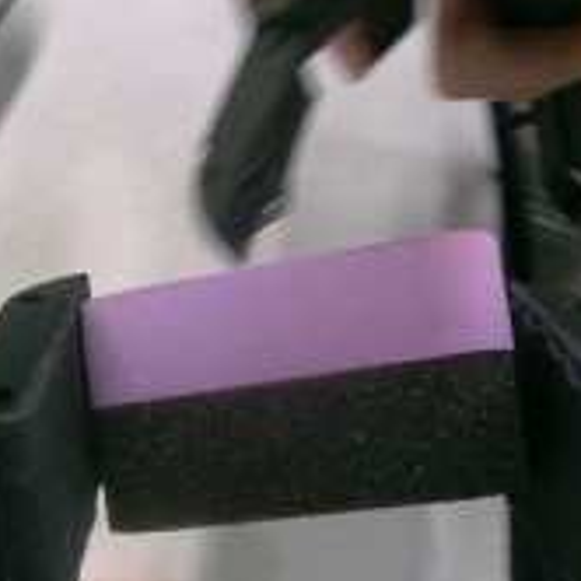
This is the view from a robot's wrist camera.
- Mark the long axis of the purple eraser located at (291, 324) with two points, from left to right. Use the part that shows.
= (84, 356) and (505, 292)
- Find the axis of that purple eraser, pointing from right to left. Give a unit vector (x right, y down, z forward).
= (-0.99, 0.15, 0.07)
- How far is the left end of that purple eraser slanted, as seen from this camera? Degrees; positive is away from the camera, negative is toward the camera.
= 4
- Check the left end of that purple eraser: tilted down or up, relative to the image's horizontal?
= Down.
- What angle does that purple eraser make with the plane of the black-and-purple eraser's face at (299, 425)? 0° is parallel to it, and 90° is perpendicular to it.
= 0 deg.
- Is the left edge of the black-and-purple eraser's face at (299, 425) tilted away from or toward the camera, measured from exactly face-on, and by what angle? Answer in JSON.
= {"direction": "away", "degrees": 2}
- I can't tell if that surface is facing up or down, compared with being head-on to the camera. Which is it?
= Down.
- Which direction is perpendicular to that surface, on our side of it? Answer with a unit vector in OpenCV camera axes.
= (-0.05, 0.12, -0.99)
